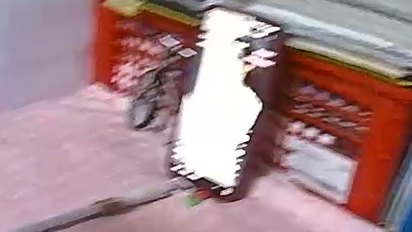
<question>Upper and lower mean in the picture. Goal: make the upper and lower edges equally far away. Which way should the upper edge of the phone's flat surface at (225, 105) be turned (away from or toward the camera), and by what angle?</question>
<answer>turn it 1 deg away from the camera</answer>
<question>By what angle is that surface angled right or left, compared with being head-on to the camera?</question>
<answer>32 deg left</answer>
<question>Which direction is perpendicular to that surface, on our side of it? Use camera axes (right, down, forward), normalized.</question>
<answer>(-0.56, 0.03, -0.83)</answer>
